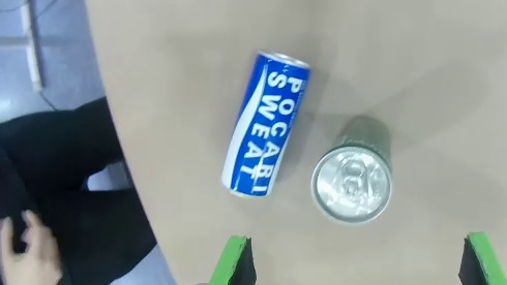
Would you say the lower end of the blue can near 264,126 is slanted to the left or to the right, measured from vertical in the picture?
Left.

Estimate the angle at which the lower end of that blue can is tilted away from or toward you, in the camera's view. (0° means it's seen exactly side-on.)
Away by 15°.

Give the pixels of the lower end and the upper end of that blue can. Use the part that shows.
245,197 and 285,55

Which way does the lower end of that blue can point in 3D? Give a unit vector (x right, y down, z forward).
(-0.25, 0.92, 0.29)

